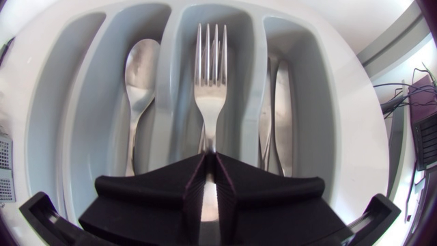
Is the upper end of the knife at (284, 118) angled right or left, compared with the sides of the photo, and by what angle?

1° left

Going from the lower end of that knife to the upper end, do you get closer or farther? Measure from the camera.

farther

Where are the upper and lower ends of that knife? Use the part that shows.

(279, 61) and (282, 176)

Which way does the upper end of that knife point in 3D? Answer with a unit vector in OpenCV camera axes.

[0.09, -0.97, 0.22]

